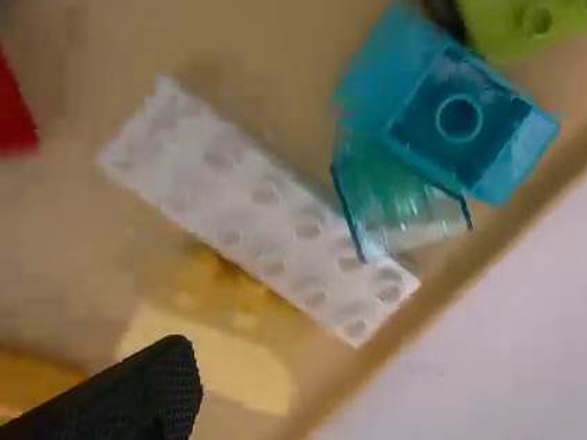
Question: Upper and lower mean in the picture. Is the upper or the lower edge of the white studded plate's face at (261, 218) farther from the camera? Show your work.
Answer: Normal (right, down, forward): (-0.13, 0.39, -0.91)
Result: the lower edge

